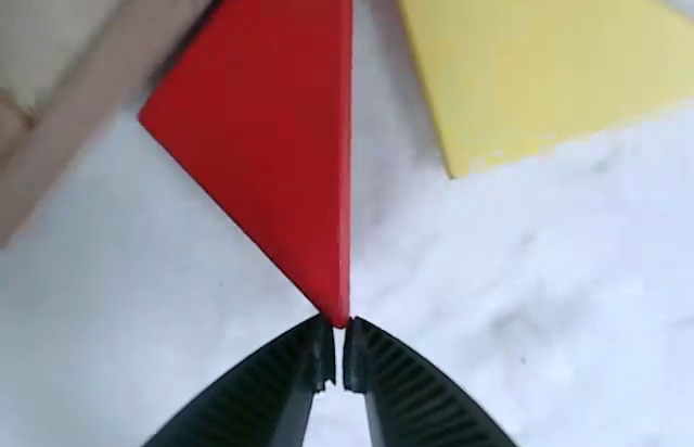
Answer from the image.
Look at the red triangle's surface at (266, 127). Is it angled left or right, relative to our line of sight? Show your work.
Normal (right, down, forward): (-0.34, 0.25, -0.91)
Result: Left

